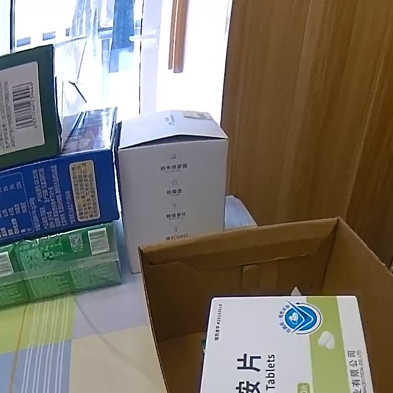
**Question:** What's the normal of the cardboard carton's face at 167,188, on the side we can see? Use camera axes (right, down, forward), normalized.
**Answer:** x=0.20, y=0.43, z=-0.88

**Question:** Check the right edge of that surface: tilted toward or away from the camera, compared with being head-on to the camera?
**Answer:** away

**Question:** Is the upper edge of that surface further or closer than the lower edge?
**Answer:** closer

